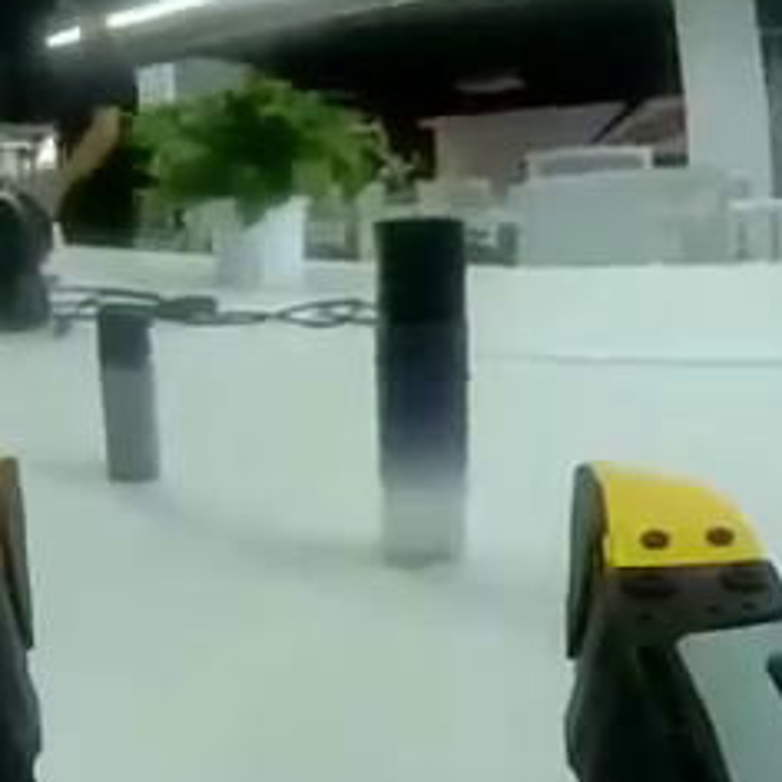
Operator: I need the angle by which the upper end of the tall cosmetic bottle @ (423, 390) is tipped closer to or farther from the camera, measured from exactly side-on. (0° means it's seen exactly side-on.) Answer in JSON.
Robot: {"direction": "closer", "degrees": 17}
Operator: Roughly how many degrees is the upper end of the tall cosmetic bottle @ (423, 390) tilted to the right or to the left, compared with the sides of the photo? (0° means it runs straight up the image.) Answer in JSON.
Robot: {"direction": "left", "degrees": 1}
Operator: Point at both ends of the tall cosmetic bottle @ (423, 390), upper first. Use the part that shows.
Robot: (417, 216) and (424, 562)
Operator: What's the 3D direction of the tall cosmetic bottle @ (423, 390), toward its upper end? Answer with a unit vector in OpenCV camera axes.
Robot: x=-0.03, y=-0.96, z=-0.28
